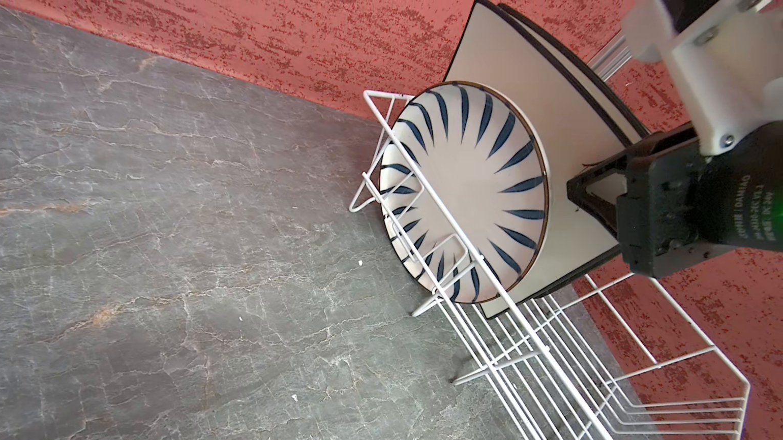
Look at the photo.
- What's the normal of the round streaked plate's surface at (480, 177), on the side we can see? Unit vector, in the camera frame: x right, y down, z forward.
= [-0.78, 0.24, -0.57]
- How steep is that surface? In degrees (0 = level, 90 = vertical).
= 73 degrees
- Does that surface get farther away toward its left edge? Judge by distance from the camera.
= Yes
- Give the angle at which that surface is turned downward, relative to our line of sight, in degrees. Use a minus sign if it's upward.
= 13
